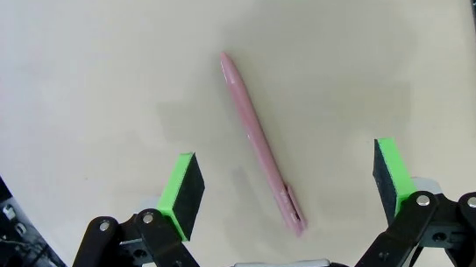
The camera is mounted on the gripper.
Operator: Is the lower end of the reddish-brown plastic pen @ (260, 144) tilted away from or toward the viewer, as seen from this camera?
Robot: Away
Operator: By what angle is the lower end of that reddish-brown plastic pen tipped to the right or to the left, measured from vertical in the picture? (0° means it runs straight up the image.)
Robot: Right by 23 degrees
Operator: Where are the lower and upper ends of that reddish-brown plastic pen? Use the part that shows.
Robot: (300, 234) and (223, 52)
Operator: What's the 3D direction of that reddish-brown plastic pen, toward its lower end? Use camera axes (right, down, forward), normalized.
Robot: x=0.37, y=0.85, z=0.38
